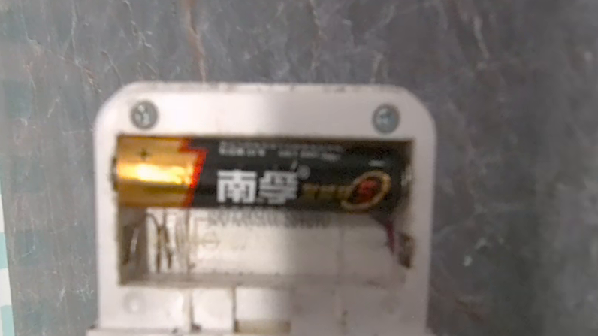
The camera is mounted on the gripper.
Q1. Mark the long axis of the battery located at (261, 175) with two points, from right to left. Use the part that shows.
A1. (409, 179) and (114, 171)

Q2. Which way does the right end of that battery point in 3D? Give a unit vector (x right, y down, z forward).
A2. (0.99, 0.03, 0.10)

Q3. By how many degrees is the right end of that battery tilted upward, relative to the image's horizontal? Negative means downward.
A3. -2

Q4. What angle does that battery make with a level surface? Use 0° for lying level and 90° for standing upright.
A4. 51°.

